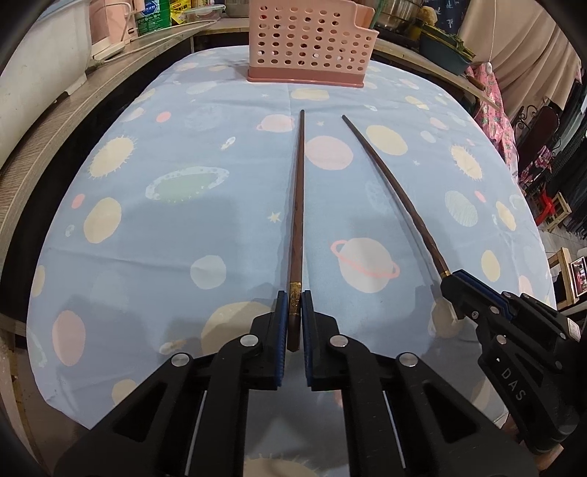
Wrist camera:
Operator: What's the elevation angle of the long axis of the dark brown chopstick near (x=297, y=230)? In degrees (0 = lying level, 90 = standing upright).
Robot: 3 degrees
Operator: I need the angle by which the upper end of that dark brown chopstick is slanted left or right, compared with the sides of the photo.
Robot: right by 2 degrees
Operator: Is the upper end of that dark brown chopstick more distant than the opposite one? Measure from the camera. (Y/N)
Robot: Y
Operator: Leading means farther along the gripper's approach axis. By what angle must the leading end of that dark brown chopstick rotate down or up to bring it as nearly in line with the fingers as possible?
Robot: turn it down by 44 degrees
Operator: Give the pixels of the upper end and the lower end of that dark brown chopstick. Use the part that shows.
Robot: (x=302, y=109) and (x=292, y=351)
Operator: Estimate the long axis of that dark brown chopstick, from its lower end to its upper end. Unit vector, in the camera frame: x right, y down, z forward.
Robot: x=0.04, y=-0.86, z=0.50
